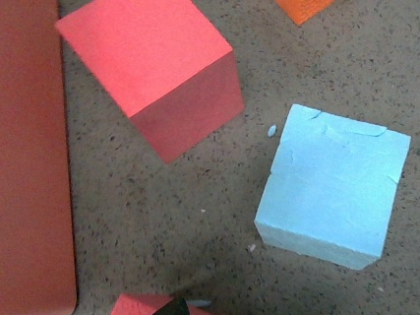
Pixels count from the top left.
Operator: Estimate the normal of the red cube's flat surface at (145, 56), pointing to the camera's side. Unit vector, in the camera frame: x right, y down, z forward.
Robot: (-0.17, -0.37, -0.91)
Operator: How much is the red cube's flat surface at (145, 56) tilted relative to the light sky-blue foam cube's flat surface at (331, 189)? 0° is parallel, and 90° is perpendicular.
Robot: 2°
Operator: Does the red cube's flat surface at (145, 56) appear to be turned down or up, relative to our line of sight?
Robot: up
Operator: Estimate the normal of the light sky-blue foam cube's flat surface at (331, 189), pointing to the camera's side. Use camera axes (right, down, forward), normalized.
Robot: (-0.19, -0.40, -0.90)
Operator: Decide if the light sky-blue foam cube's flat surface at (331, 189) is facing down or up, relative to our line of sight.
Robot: up
